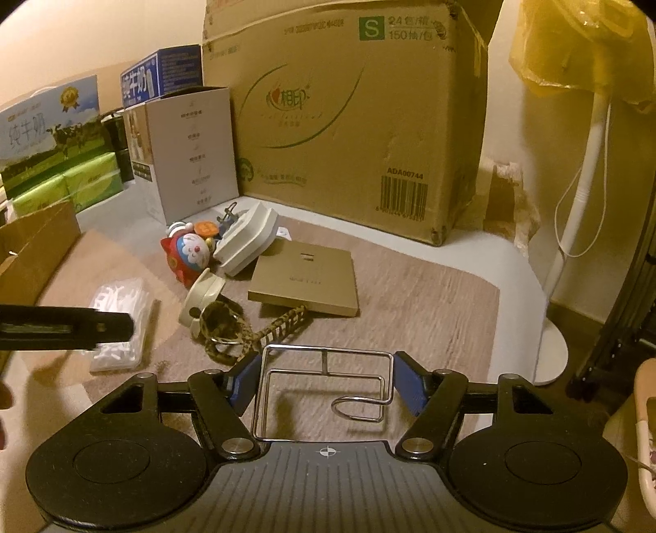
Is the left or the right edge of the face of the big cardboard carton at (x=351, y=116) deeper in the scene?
the left edge
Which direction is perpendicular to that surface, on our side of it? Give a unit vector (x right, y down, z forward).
(-0.56, 0.46, -0.68)
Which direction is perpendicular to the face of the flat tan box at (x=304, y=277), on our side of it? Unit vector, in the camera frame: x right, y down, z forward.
(0.22, -0.80, -0.56)
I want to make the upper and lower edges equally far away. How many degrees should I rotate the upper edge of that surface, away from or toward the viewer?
turn it toward the viewer by 52 degrees
